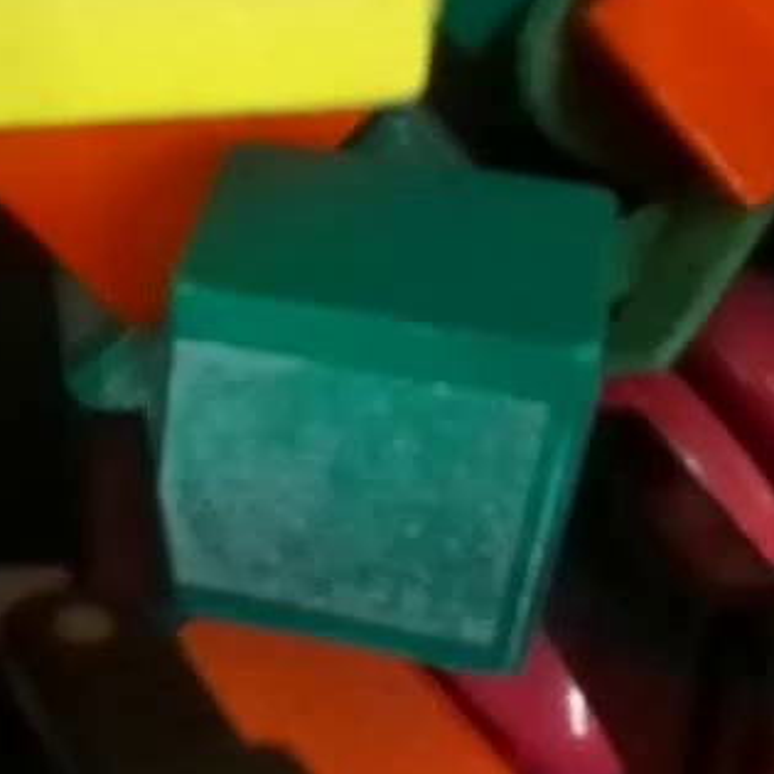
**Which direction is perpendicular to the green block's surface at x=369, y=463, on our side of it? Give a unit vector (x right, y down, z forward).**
[-0.10, 0.45, -0.89]

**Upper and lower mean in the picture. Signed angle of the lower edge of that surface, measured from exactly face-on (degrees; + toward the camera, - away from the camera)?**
-29

